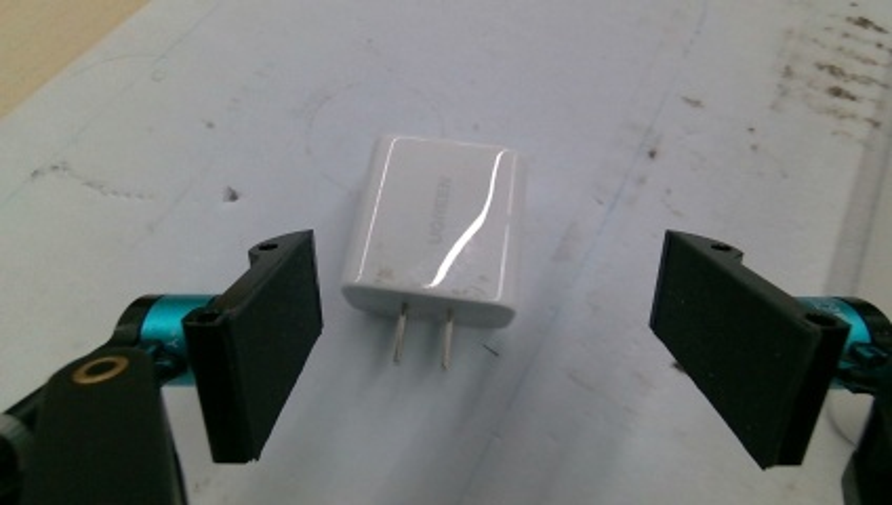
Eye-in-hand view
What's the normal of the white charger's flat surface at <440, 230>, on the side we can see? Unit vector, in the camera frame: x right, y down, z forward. x=0.03, y=-0.37, z=-0.93
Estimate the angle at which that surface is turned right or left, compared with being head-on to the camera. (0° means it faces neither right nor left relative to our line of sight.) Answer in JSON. {"direction": "right", "degrees": 1}
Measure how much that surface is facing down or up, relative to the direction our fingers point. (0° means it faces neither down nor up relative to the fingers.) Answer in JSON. {"direction": "up", "degrees": 40}
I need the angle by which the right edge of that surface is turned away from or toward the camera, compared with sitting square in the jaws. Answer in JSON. {"direction": "away", "degrees": 2}
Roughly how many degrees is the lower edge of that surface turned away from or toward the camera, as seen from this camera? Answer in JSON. {"direction": "toward", "degrees": 25}
